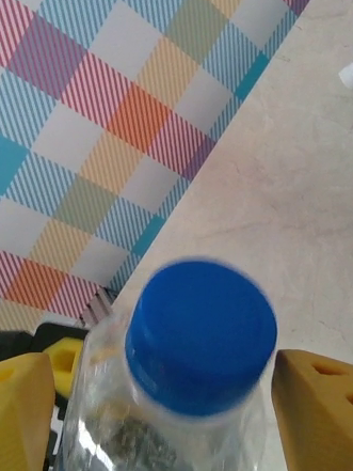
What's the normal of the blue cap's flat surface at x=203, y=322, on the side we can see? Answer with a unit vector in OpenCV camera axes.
(0.10, -0.60, -0.79)
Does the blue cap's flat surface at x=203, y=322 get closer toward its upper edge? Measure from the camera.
No.
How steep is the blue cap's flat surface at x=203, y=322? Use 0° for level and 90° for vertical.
51 degrees.
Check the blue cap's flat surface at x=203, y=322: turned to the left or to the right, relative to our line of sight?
To the right.
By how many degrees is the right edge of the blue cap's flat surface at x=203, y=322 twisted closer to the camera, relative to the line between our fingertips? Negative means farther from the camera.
-4
